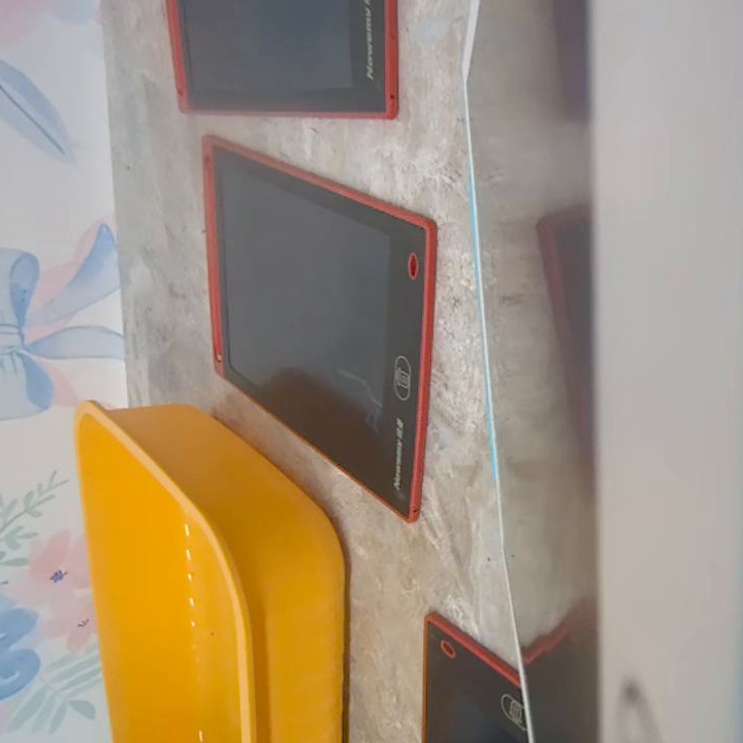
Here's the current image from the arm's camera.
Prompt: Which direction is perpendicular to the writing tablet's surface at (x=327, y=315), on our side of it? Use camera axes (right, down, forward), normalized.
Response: [-0.84, 0.16, -0.51]

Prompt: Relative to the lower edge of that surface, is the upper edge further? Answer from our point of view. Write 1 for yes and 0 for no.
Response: 0

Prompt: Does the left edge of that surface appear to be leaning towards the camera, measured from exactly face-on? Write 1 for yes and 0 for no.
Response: 0

